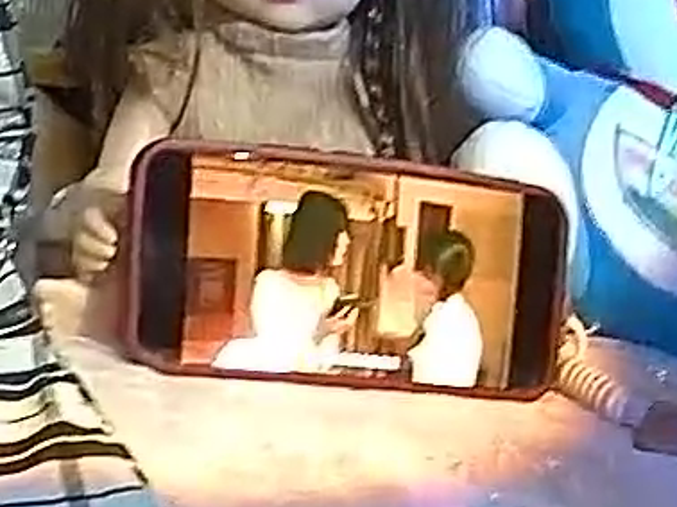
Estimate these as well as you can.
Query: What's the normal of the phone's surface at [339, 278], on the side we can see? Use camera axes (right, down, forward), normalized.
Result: x=0.34, y=0.06, z=-0.94
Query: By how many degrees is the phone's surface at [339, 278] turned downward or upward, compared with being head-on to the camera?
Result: downward by 5°
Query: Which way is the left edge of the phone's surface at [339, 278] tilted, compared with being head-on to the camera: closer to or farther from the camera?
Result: closer to the camera
